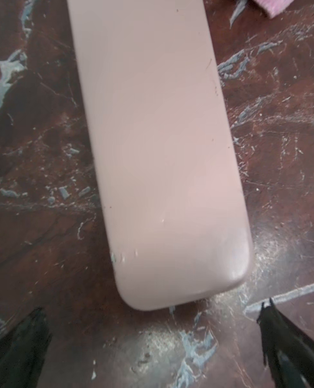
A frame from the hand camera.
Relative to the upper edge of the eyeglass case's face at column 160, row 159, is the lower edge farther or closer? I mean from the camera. closer
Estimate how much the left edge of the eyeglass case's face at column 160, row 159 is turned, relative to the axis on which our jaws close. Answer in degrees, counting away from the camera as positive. -2
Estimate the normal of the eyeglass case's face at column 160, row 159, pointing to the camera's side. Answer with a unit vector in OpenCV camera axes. x=0.05, y=-0.07, z=-1.00
